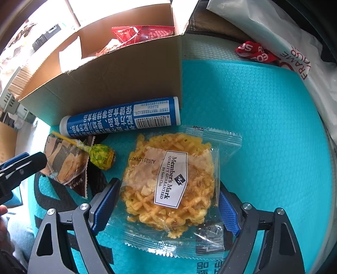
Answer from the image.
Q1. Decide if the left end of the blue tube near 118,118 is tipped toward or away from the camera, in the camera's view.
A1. away

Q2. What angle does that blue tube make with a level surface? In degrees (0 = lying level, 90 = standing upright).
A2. 1 degree

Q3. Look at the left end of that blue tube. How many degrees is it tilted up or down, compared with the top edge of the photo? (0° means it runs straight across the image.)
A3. 10 degrees down

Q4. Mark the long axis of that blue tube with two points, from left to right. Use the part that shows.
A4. 59,131 and 179,110

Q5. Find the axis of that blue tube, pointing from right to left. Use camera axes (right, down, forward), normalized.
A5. [-0.99, 0.09, 0.07]

